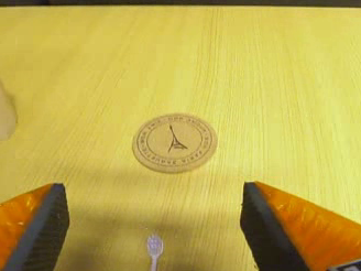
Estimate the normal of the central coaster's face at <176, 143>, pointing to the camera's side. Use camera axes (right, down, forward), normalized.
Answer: x=-0.03, y=-0.61, z=-0.79
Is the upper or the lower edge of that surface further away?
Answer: The upper edge.
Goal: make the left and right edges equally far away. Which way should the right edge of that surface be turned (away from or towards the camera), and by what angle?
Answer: Turn it away from the camera by 3°.
